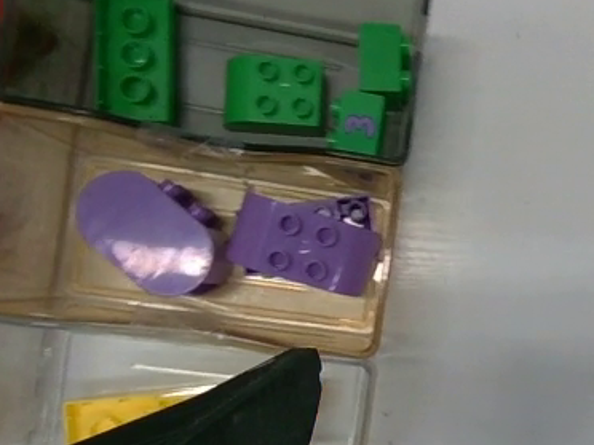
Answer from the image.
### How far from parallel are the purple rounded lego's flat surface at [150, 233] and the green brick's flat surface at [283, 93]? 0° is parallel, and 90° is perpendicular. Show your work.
Normal (right, down, forward): x=-0.17, y=-0.10, z=-0.98
Other normal: x=-0.23, y=-0.09, z=-0.97
Result: 3 deg

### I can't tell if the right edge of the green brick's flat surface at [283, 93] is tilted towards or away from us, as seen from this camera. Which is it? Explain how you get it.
Normal (right, down, forward): x=-0.23, y=-0.09, z=-0.97
Result: towards

